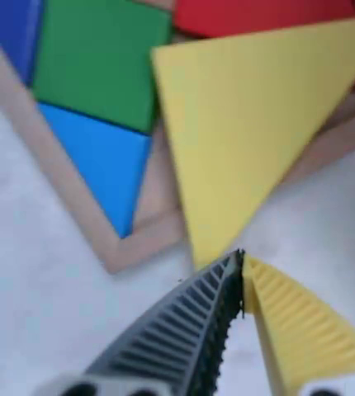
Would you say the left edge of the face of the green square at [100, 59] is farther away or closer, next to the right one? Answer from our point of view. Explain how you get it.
Normal (right, down, forward): (-0.25, 0.16, -0.95)
Result: farther away
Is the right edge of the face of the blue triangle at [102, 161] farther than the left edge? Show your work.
Normal (right, down, forward): (-0.27, 0.19, -0.94)
Result: no
